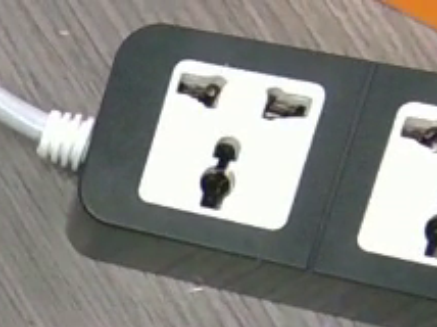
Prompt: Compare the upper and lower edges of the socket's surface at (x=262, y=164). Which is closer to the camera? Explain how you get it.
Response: Normal (right, down, forward): (0.19, -0.33, -0.93)
Result: lower

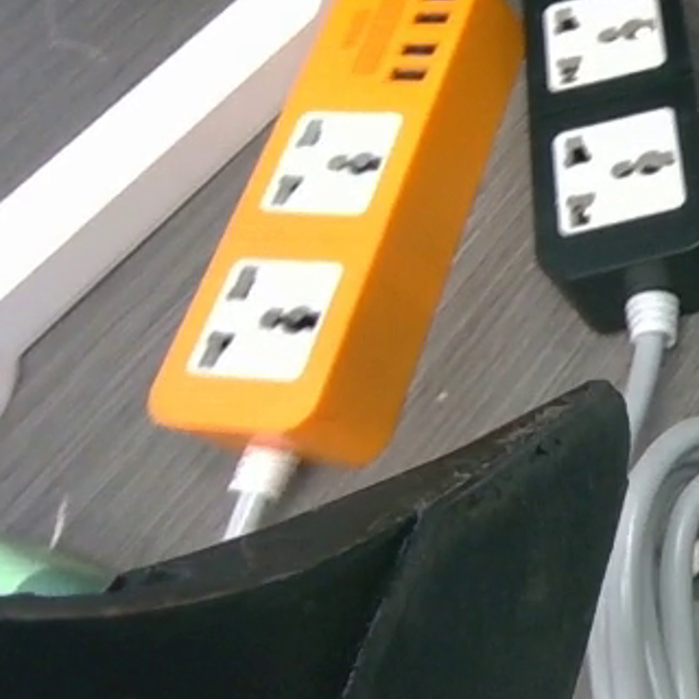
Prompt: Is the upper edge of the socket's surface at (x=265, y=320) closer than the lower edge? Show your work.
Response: Normal (right, down, forward): (-0.55, -0.37, -0.75)
Result: nope

